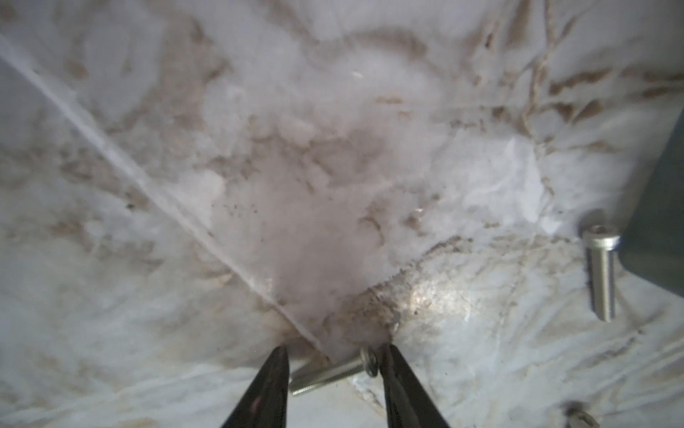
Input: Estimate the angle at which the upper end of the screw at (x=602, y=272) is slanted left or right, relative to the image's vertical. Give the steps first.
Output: Ends: upper (x=601, y=224); lower (x=604, y=321)
Result: 2° left.
